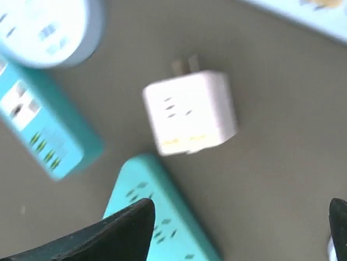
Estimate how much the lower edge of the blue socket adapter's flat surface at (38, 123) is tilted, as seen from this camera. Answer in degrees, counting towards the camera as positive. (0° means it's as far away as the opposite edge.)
-11
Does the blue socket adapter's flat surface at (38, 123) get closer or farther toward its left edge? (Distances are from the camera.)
Farther
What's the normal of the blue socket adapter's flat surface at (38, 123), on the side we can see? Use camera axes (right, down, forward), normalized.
[-0.40, 0.14, -0.90]
